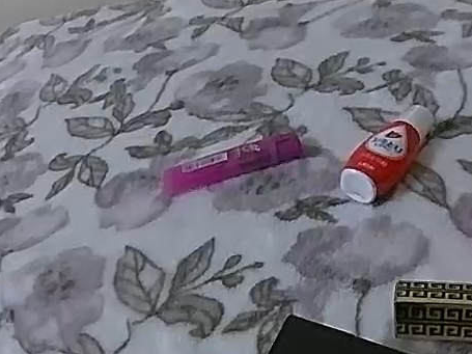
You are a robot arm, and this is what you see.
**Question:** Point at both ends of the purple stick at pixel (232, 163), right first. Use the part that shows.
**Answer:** (303, 141) and (162, 186)

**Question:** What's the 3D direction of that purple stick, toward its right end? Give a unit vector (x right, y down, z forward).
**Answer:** x=0.95, y=-0.30, z=-0.01

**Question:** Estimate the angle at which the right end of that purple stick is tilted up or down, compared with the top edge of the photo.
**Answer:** up by 18 deg

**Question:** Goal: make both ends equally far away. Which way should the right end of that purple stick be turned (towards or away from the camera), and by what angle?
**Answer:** 0 deg

